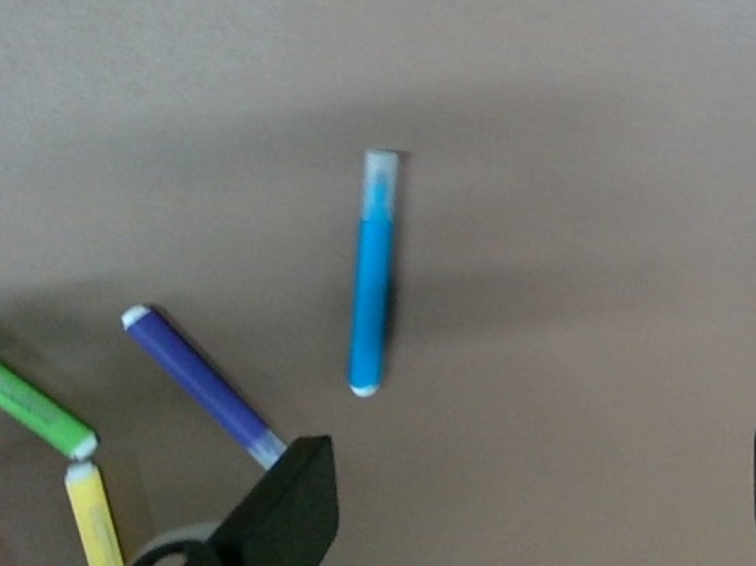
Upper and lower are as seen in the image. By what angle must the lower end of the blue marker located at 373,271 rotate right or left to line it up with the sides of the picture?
turn it right by 5 degrees
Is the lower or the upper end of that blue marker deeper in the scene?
the lower end
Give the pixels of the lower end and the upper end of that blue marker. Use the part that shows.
363,396 and 383,150
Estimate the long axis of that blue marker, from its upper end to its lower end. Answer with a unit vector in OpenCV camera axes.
x=-0.06, y=0.94, z=0.32
